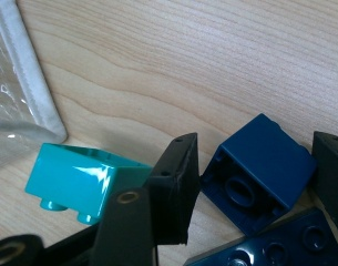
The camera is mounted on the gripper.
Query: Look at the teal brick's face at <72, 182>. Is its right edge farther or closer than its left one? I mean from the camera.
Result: closer
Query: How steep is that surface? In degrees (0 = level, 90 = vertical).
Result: 1°
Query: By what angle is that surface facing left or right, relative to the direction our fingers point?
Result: left by 5°
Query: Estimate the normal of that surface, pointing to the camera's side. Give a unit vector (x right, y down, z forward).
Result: (-0.34, -0.13, -0.93)
